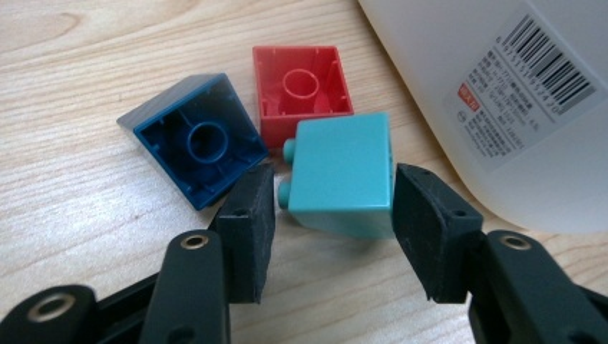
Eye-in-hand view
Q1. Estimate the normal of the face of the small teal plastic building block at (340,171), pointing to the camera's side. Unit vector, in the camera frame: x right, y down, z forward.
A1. x=-0.21, y=-0.40, z=-0.89

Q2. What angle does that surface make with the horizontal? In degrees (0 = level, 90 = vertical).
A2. 20 degrees

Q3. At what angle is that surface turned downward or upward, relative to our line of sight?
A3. 24 degrees up

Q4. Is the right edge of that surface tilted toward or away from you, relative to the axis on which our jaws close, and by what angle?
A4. 12 degrees toward

